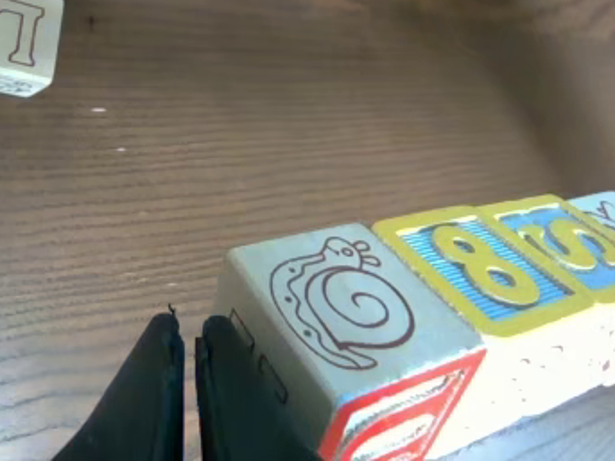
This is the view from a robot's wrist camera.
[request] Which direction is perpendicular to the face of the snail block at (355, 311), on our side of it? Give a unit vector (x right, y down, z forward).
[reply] (0.27, -0.75, -0.61)
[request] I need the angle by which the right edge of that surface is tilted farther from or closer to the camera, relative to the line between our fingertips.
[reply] 9 degrees farther from the camera
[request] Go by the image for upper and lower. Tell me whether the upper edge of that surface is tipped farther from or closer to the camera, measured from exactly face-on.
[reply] farther from the camera
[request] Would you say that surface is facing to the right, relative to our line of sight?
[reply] yes
